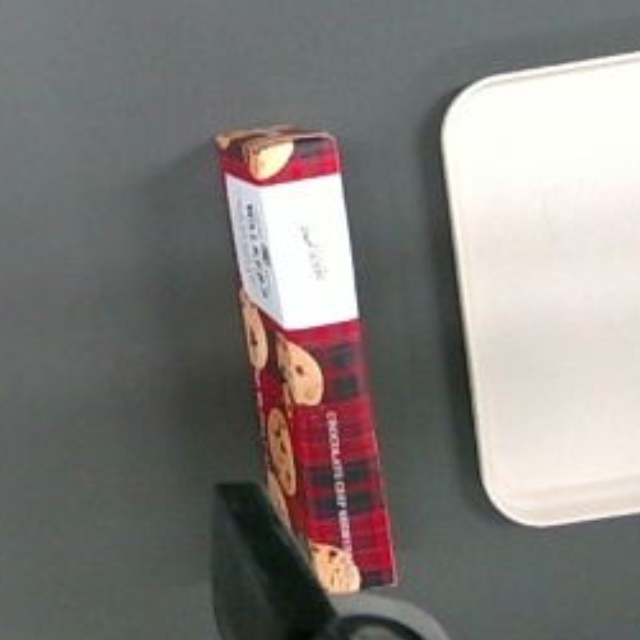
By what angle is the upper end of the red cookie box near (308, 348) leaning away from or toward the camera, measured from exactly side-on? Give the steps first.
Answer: Ends: upper (279, 125); lower (339, 590)
Axis, lower to upper (right, down, forward): (-0.10, -0.96, -0.28)
Result: 18° toward
